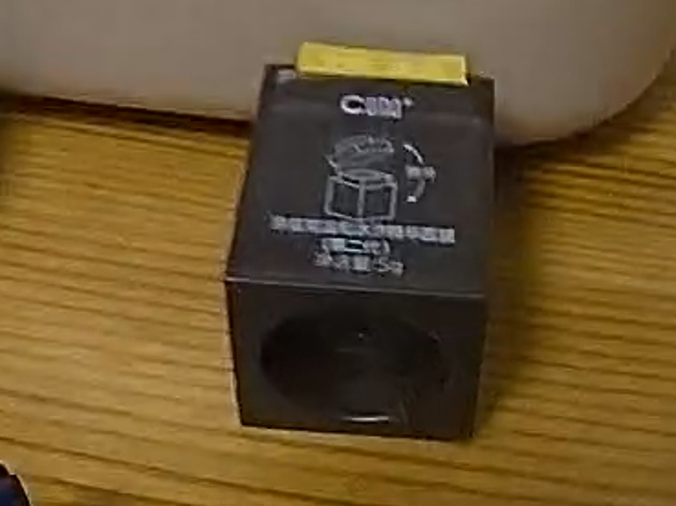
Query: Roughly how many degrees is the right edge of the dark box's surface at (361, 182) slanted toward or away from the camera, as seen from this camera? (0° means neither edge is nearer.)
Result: 0°
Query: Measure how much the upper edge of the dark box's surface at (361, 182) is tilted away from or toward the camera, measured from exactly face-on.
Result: Away by 43°
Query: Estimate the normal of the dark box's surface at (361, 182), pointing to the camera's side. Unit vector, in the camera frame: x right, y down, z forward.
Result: (-0.02, -0.64, -0.77)
